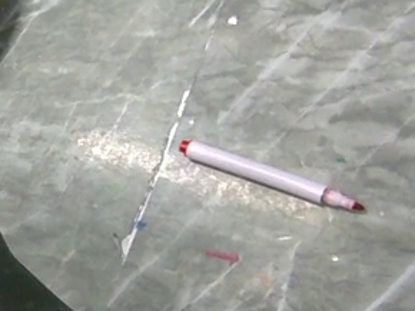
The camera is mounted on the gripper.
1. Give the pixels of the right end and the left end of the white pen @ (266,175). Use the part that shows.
(364,209) and (180,146)
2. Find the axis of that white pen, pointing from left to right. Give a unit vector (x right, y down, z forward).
(0.89, 0.33, -0.31)
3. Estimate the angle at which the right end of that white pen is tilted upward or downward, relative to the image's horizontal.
19° down
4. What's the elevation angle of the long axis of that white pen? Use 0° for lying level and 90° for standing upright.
0°
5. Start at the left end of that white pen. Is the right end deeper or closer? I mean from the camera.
Closer
